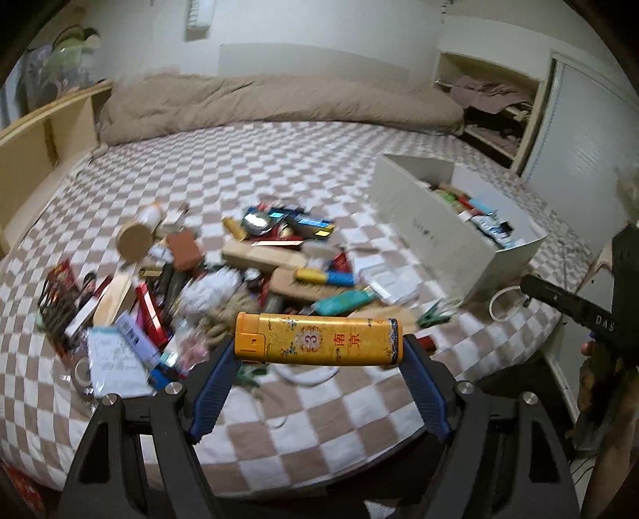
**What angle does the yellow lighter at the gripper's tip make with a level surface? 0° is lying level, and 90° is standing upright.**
3°.

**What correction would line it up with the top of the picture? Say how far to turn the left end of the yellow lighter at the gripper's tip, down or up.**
Turn it 3° down.

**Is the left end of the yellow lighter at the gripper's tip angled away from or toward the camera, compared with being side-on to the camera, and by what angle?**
3° toward.

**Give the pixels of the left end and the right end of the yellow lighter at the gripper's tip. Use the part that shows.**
(235, 335) and (403, 343)

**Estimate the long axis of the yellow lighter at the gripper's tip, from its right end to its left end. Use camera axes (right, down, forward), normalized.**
(-1.00, -0.06, -0.03)

